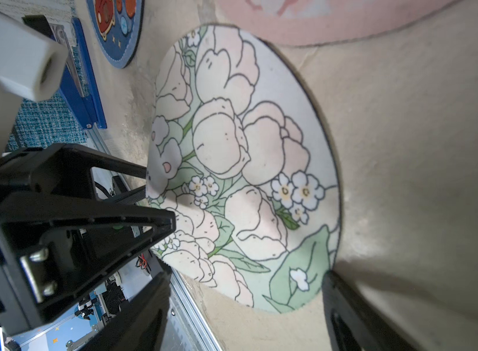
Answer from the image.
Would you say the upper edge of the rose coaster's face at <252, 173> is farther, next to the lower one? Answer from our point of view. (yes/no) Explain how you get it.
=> Normal (right, down, forward): [-0.68, 0.24, -0.69]
Result: no
